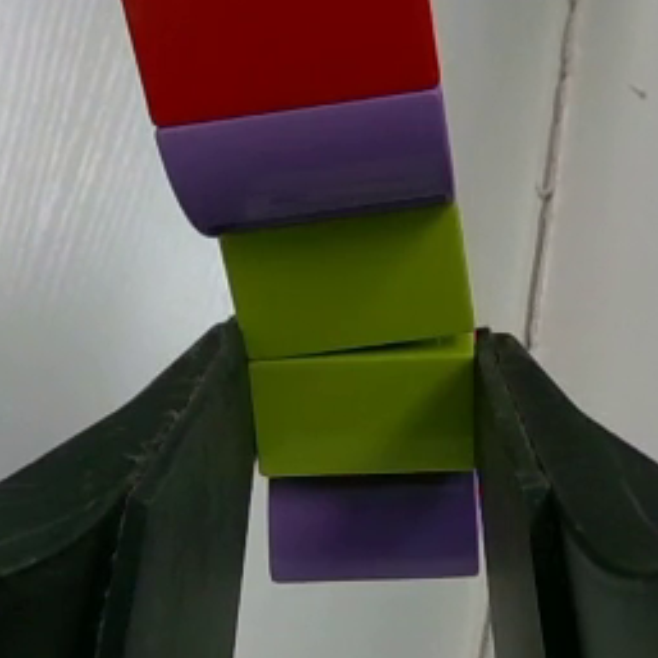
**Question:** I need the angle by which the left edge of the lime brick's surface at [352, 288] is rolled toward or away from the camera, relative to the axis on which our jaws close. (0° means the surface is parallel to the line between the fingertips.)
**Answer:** Away from the camera by 1 degree

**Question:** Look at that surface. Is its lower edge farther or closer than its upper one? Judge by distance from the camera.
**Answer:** Farther

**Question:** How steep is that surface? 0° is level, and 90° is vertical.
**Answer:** 48 degrees

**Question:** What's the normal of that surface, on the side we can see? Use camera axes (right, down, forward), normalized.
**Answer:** (-0.08, 0.52, -0.85)

